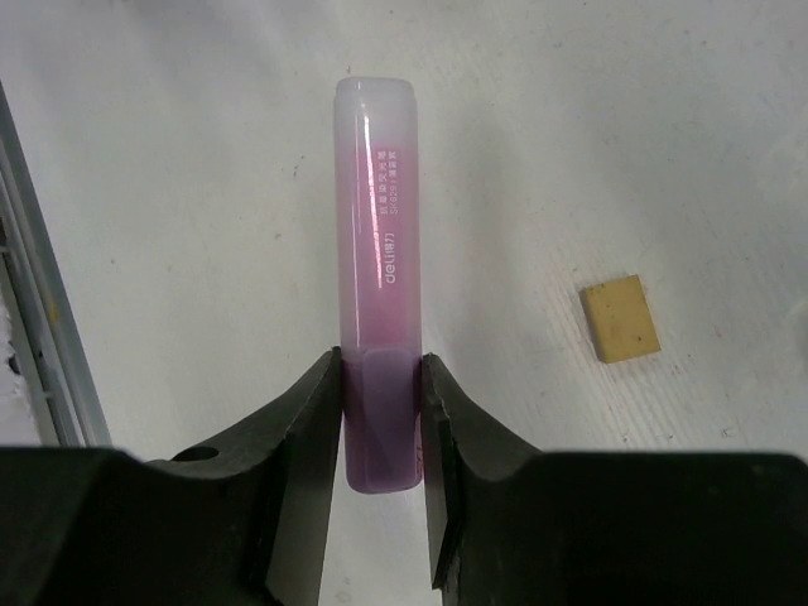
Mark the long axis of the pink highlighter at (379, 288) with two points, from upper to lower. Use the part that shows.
(372, 77) and (386, 493)
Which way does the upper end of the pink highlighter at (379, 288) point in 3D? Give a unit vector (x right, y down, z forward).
(-0.03, -1.00, 0.00)
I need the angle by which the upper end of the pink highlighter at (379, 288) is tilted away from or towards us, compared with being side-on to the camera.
away from us by 2 degrees
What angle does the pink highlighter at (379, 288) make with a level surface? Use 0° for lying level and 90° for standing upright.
4 degrees
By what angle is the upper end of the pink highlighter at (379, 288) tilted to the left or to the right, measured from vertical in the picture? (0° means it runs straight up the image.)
to the left by 2 degrees
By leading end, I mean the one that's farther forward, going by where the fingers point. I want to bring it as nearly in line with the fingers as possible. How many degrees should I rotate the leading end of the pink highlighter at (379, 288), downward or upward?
turn it downward by 40 degrees
